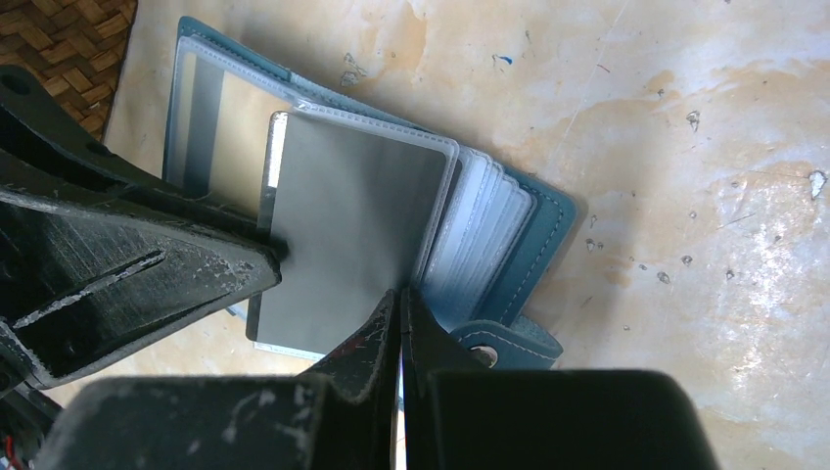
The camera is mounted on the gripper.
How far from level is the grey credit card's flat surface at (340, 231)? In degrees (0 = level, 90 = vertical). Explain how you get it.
Normal (right, down, forward): [-0.06, 0.35, -0.93]
Up: [-0.48, 0.18, -0.86]
Result: 27°.
